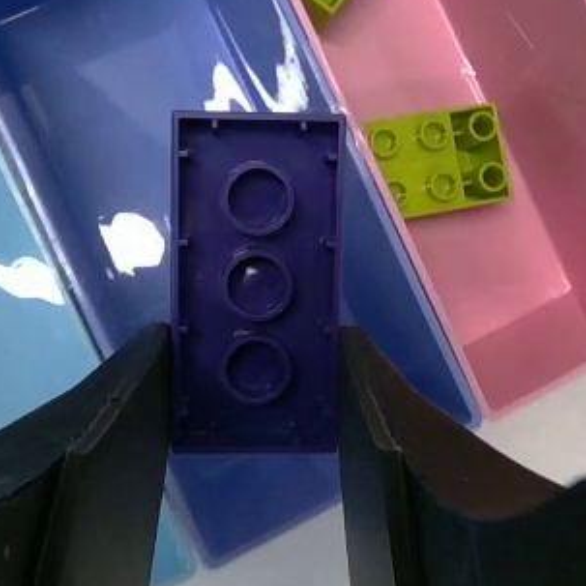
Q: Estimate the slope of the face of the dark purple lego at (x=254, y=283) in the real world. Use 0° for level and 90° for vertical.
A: 10 degrees.
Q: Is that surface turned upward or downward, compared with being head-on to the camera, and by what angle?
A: Down by 5 degrees.
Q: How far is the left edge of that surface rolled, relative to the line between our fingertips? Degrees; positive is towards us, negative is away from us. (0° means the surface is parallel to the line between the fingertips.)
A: 1
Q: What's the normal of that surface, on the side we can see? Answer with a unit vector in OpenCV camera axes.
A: x=0.01, y=0.10, z=-0.99
